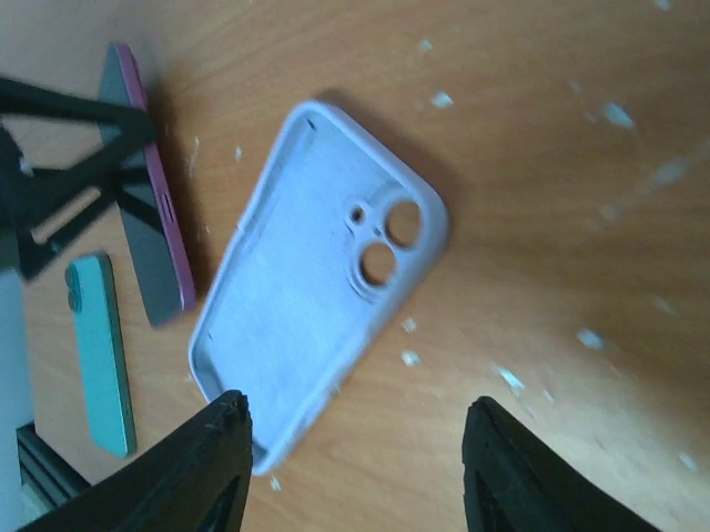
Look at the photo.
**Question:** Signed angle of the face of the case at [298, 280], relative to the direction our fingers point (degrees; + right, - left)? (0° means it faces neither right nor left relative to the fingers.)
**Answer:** -39

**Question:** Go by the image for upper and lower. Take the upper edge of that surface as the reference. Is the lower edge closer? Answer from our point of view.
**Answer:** nope

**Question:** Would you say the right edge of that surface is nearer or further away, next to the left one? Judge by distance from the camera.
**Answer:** nearer

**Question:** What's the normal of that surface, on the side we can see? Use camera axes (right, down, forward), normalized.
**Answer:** x=-0.61, y=0.11, z=-0.78

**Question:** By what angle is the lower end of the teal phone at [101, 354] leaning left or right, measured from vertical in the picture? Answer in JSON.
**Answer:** {"direction": "right", "degrees": 8}

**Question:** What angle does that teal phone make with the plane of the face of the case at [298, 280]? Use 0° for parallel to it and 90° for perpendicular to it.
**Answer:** 1°

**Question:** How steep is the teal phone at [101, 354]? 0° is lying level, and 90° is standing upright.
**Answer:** 0°

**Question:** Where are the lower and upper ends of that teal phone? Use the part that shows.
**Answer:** [115, 460] and [87, 254]

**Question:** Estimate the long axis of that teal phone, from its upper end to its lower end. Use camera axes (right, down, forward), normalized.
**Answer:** x=0.11, y=0.99, z=0.04

